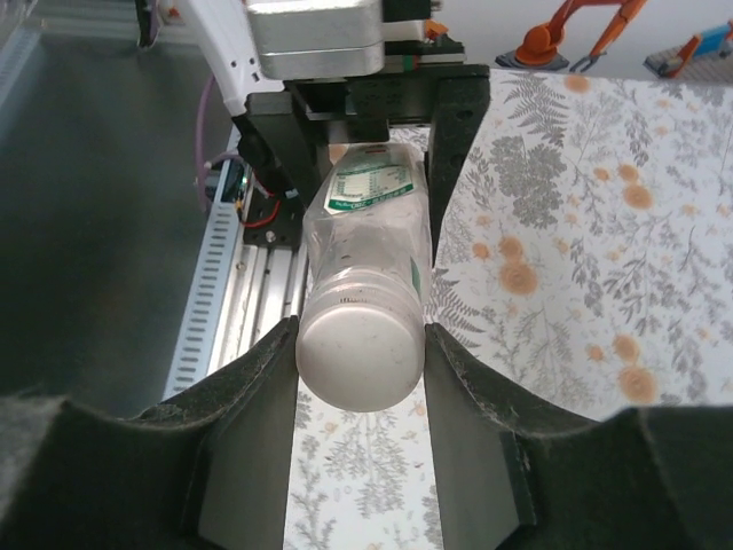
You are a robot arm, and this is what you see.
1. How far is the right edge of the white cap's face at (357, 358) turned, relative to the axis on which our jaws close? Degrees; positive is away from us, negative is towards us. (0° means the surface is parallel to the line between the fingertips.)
-2
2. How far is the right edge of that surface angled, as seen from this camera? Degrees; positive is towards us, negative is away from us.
5
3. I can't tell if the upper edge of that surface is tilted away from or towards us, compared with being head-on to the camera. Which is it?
Towards.
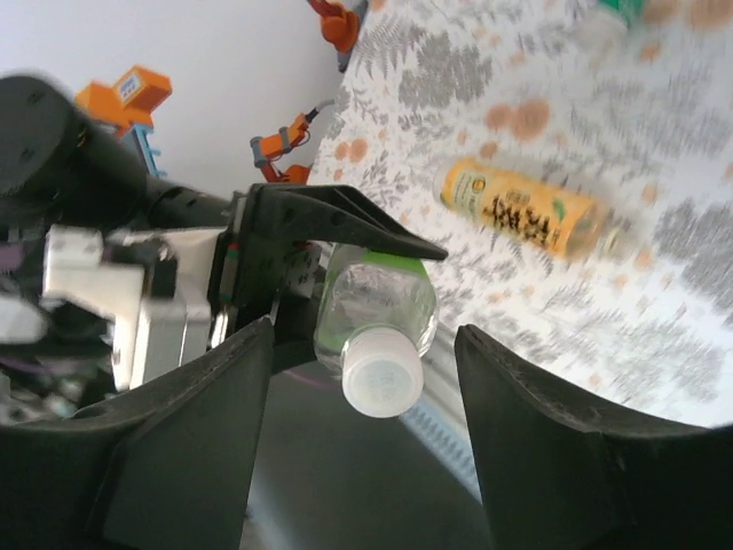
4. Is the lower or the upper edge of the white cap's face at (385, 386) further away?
Lower.
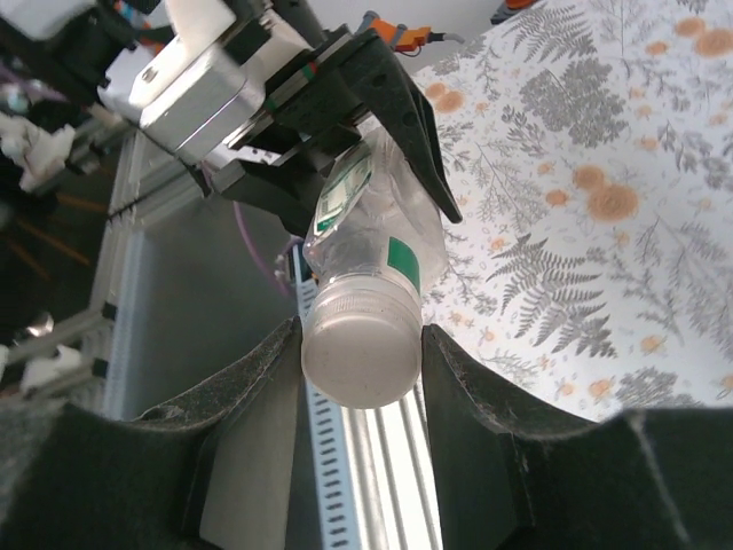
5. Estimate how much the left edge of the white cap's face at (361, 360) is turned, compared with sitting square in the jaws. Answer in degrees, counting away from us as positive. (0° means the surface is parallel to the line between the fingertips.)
2
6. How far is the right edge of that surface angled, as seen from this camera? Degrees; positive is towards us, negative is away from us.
4
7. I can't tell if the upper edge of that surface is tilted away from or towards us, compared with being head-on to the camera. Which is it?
Towards.
